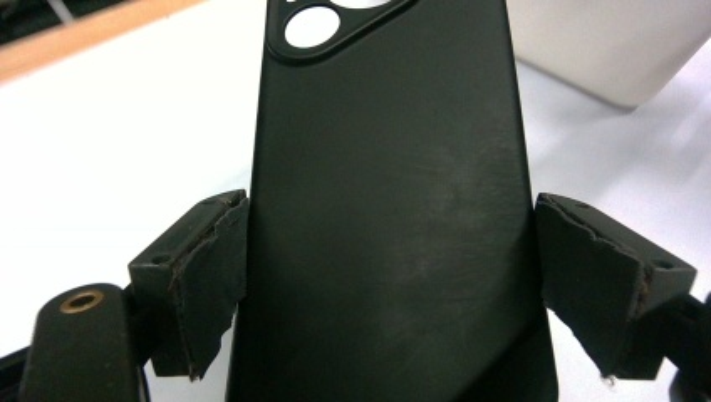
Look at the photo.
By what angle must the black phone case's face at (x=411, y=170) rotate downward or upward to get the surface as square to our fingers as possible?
Turn it 37 degrees downward.
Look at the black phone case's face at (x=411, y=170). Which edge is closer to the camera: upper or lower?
The lower edge.
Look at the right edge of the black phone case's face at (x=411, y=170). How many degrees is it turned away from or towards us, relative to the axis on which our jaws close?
3 degrees away from us.
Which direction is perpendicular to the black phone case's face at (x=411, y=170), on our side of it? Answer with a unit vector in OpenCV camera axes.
[0.06, -0.31, -0.95]
